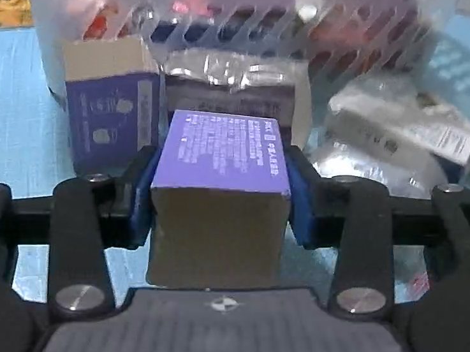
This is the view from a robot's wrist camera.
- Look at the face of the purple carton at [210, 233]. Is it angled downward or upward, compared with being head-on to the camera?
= Downward.
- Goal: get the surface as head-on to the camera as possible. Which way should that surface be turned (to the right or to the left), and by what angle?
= Turn it to the right by 5 deg.
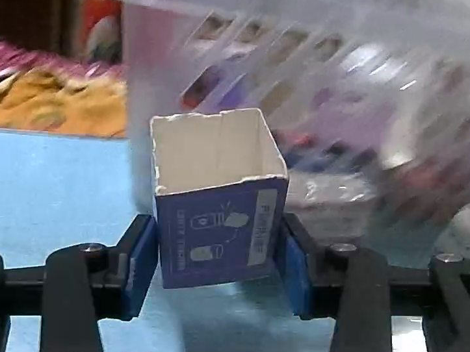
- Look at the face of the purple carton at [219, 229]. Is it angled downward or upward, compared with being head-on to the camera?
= Downward.
